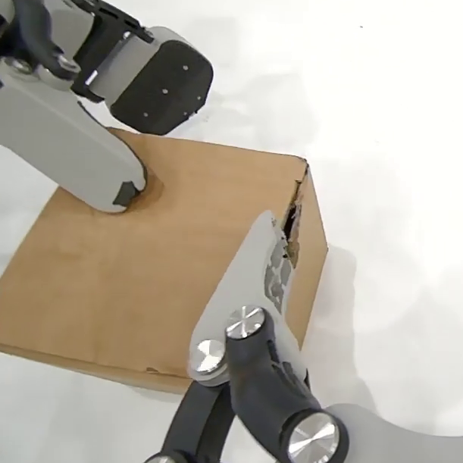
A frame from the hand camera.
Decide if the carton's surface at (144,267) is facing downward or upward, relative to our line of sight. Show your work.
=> Normal (right, down, forward): (-0.35, -0.32, -0.88)
Result: Upward
